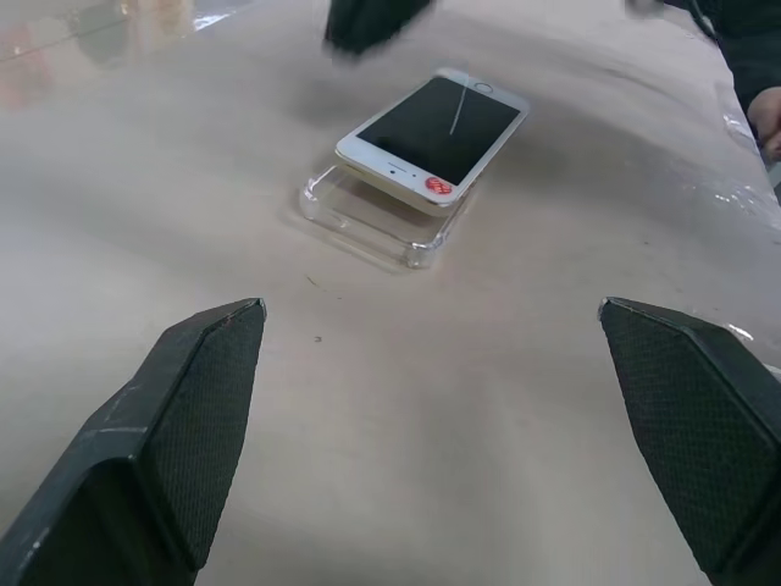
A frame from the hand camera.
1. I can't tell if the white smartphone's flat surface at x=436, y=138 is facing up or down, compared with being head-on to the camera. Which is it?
Up
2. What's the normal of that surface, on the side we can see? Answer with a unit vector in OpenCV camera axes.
x=0.19, y=-0.63, z=-0.76
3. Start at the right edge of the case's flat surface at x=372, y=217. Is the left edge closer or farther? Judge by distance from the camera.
Closer
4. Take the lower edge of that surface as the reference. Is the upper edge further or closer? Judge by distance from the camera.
Further
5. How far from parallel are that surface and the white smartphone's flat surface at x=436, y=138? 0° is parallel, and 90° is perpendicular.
2°
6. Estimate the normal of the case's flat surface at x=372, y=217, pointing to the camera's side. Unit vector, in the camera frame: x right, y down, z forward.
x=0.19, y=-0.65, z=-0.73
